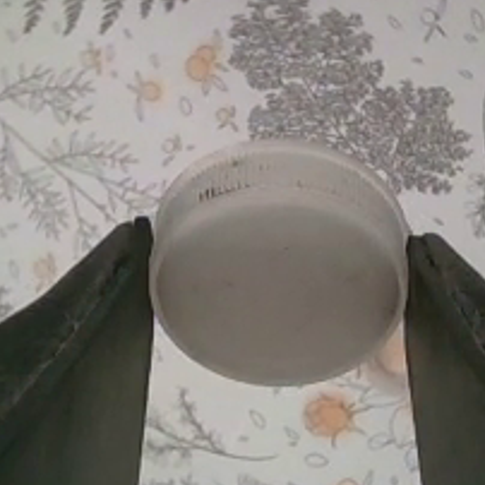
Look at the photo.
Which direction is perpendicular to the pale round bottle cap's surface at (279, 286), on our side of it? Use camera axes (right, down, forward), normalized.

[-0.06, 0.58, -0.81]

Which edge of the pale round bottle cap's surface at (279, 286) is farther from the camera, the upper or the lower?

The lower edge.

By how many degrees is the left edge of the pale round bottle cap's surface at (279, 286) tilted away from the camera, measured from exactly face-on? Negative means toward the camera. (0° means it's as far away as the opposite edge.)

2

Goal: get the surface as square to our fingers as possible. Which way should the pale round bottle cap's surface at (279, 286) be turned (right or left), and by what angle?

Turn it 1 degree right.

